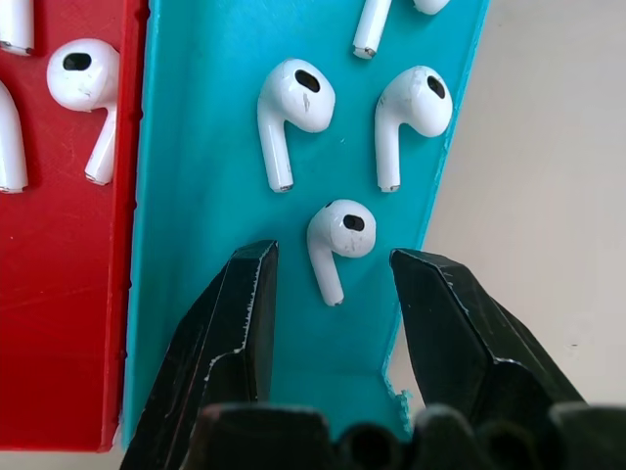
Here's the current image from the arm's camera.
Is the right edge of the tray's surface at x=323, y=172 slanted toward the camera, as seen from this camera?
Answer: No.
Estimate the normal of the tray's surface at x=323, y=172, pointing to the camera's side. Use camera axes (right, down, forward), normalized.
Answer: x=0.15, y=0.24, z=-0.96
